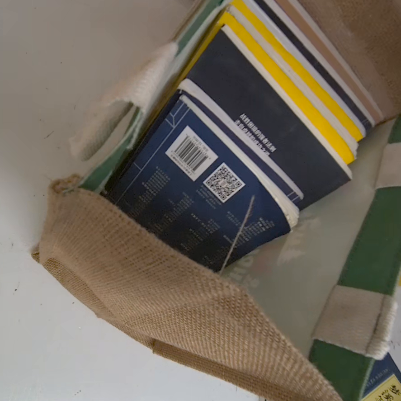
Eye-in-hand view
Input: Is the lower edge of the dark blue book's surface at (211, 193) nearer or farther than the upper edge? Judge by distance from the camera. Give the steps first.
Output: Normal (right, down, forward): [-0.07, 0.47, -0.88]
Result: Farther.
